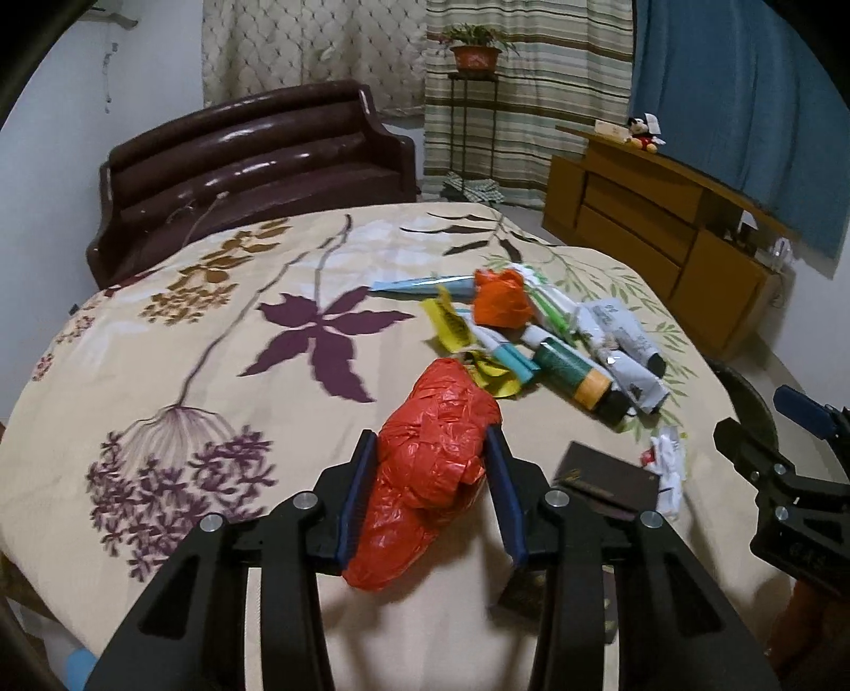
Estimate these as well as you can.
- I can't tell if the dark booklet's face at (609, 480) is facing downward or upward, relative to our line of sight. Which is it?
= up
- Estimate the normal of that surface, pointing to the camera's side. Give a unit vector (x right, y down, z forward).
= x=0.00, y=-0.76, z=-0.65
